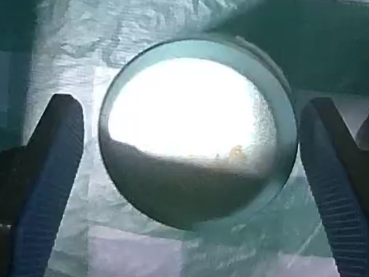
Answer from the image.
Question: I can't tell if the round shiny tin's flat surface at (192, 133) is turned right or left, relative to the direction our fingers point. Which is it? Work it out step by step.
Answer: Normal (right, down, forward): [-0.16, 0.30, -0.94]
Fingers: [0.00, -0.54, 0.84]
Result: Left

